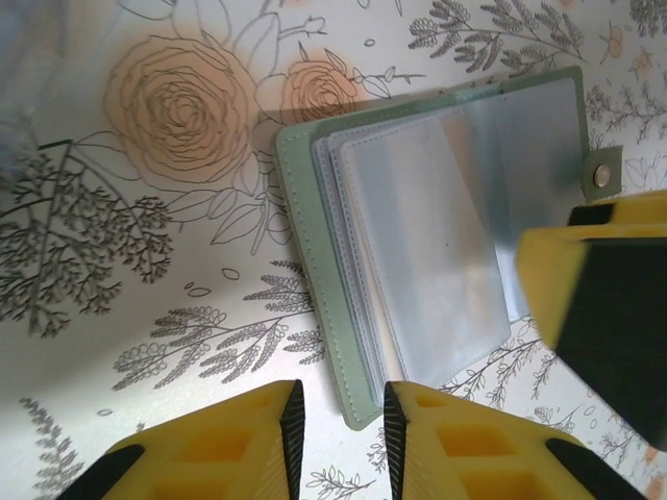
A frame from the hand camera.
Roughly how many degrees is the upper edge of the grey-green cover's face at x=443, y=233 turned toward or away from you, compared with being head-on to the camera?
2 degrees toward
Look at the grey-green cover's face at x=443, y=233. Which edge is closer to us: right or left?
left
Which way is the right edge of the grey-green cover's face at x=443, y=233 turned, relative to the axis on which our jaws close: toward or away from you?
away
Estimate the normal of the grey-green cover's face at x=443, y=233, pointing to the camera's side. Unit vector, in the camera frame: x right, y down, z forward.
x=0.57, y=0.05, z=-0.82
